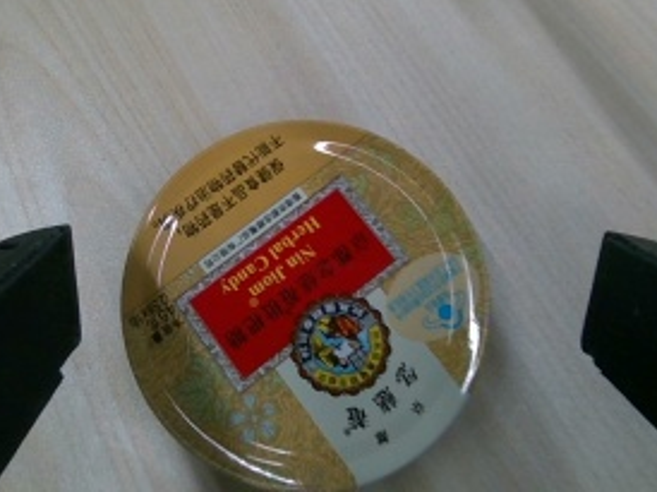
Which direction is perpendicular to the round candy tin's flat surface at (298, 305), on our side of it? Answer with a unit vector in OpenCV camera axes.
x=0.06, y=-0.14, z=-0.99

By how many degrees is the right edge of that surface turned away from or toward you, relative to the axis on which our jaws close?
3 deg toward

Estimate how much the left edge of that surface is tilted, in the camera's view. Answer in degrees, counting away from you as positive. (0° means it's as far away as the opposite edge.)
0

